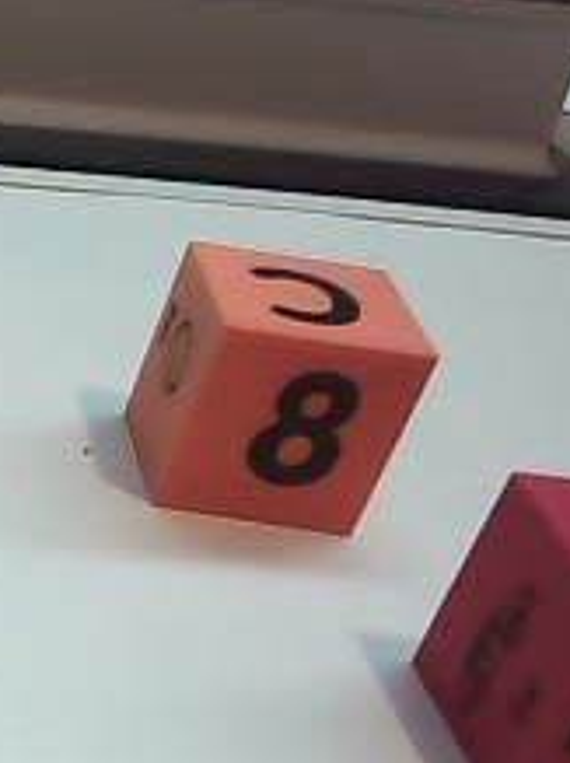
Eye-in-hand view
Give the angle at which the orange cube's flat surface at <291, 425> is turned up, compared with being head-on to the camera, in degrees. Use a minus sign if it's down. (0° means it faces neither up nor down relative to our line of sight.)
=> -30
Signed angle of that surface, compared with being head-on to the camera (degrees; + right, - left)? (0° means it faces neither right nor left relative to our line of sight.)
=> 15
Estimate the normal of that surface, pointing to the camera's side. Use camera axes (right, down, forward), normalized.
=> (0.22, 0.46, -0.86)
